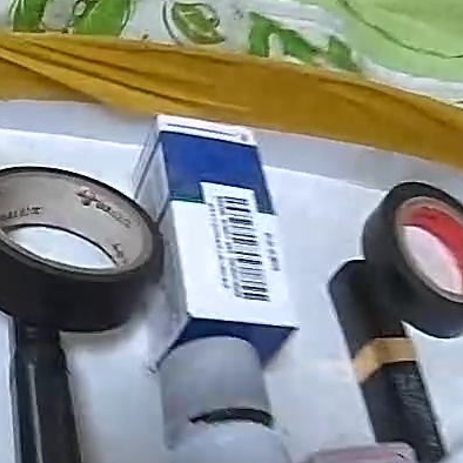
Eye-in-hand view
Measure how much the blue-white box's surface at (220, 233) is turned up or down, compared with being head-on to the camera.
Up by 39°.
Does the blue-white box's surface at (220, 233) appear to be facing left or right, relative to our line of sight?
Right.
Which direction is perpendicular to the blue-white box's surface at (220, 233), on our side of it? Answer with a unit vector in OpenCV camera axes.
(0.38, -0.59, -0.71)
